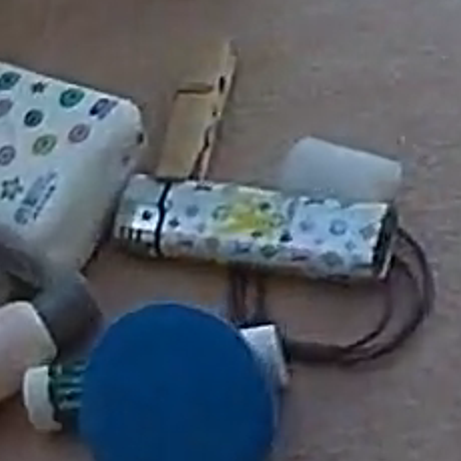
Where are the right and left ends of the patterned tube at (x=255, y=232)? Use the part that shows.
(x=399, y=249) and (x=112, y=211)
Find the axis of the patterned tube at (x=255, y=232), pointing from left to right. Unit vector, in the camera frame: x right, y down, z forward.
x=0.90, y=0.10, z=-0.43
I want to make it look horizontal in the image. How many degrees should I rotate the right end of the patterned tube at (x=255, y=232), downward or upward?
turn it 8 degrees upward
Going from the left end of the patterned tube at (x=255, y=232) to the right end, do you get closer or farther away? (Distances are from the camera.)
closer
